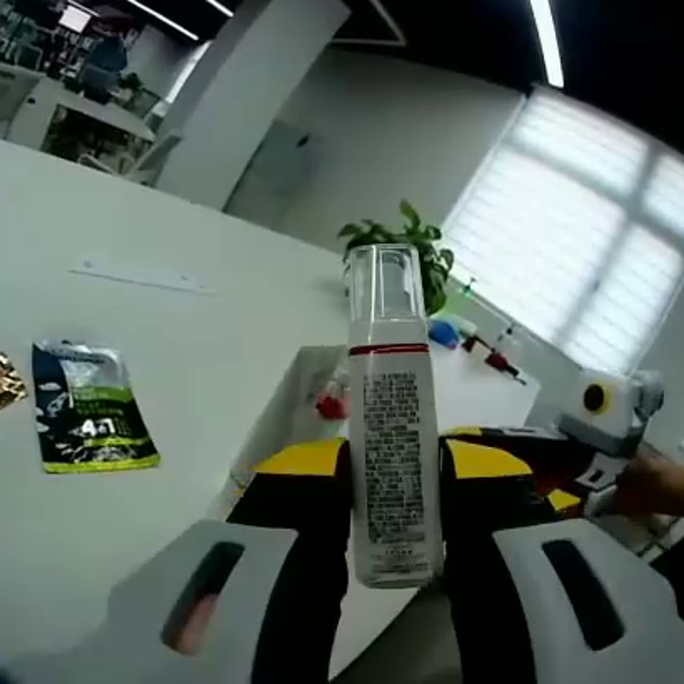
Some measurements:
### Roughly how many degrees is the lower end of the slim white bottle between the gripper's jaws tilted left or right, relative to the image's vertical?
Right by 3°

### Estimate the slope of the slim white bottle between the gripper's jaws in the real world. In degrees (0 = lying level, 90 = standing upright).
42°

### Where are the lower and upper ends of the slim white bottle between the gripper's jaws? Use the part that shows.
(399,587) and (384,245)

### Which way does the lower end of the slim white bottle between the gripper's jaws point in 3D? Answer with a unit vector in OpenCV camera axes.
[0.00, 0.96, -0.27]

